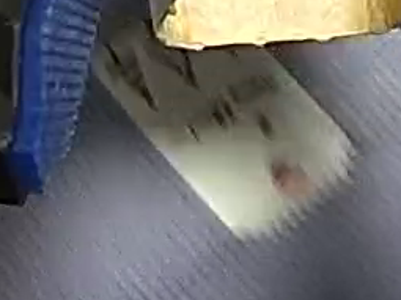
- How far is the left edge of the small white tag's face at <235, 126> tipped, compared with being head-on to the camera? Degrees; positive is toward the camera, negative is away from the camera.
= 6
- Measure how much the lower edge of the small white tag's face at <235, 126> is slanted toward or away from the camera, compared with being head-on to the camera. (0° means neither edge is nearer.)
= 6° toward the camera.
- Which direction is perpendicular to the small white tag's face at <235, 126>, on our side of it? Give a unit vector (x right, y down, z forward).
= [0.07, -0.08, -0.99]
